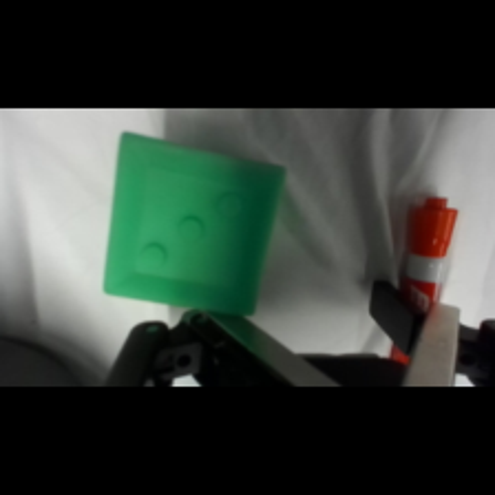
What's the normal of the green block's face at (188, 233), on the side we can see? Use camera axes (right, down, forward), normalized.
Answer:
x=0.03, y=0.19, z=-0.98
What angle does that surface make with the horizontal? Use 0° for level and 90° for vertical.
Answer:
2 deg
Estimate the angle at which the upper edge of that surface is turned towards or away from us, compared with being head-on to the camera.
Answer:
towards by 8 deg
